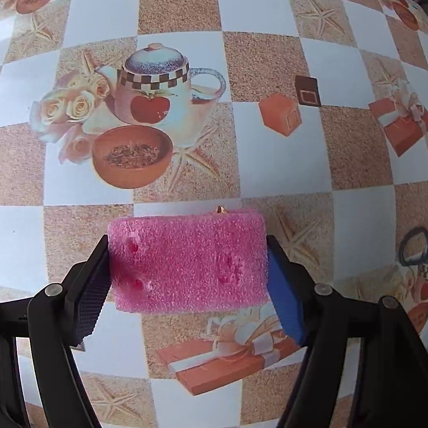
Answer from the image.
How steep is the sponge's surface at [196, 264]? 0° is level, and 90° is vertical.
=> 2°
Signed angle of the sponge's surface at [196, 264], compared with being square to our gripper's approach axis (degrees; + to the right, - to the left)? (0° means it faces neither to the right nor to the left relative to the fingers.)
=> 0
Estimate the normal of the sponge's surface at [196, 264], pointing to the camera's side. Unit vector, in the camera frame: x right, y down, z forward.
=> (0.12, 0.03, -0.99)
